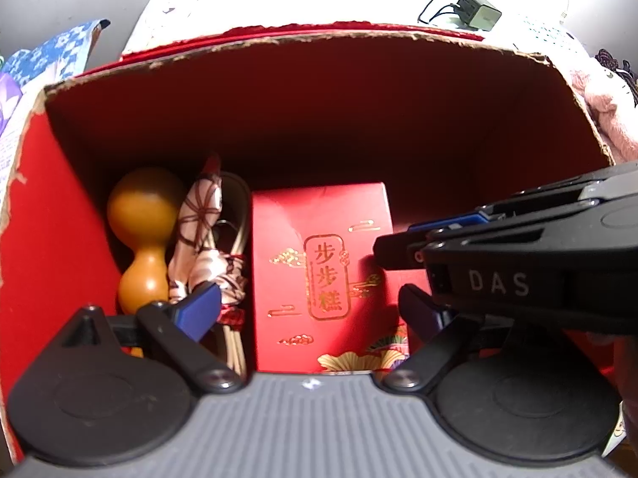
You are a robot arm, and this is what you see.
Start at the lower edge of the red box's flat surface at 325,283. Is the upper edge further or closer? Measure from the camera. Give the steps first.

Normal (right, down, forward): [0.06, -0.29, -0.95]
Result: Further

